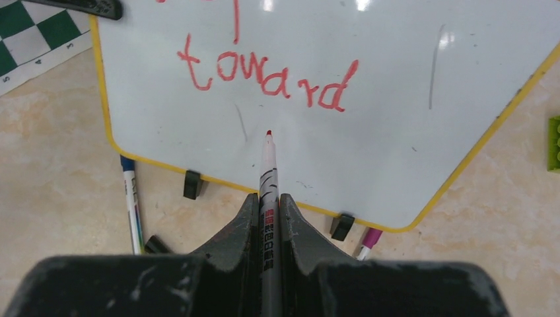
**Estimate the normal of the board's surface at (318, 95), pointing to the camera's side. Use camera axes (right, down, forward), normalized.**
x=-0.14, y=0.56, z=-0.81

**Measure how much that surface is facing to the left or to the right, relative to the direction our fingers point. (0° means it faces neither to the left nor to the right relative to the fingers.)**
Left by 9°.

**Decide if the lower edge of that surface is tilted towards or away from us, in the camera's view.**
Away.

